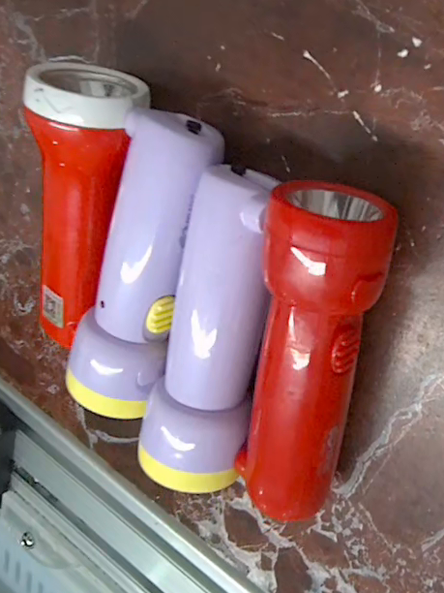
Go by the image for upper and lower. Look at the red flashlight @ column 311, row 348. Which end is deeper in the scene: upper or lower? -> The lower end
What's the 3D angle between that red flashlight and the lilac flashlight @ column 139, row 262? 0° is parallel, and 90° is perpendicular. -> 12°
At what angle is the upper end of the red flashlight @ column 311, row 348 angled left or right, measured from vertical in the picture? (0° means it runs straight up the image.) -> Right by 9°
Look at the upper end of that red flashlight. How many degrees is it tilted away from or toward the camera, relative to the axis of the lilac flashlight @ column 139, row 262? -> Toward the camera by 7°
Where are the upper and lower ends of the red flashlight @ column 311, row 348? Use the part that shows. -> column 336, row 183 and column 284, row 521
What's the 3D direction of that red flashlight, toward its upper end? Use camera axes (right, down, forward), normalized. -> [0.08, -0.88, -0.48]
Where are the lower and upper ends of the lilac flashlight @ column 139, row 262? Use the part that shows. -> column 102, row 415 and column 175, row 112
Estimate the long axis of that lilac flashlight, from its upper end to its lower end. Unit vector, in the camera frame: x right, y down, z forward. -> [-0.26, 0.88, 0.40]
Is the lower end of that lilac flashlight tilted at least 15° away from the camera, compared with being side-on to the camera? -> Yep
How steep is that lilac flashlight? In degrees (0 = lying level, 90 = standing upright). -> 4°
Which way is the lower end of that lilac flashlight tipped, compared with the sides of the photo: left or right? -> Left
